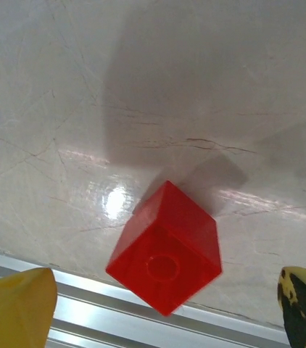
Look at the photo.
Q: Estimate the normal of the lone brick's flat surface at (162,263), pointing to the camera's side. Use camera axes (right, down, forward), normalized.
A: [-0.13, 0.33, -0.94]
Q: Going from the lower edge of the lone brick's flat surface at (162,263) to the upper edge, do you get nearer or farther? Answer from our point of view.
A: Nearer.
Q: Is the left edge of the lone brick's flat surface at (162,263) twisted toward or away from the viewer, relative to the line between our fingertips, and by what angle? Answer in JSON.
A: {"direction": "away", "degrees": 5}
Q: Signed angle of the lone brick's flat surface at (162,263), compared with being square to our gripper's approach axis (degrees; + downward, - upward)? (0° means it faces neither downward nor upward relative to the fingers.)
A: -7
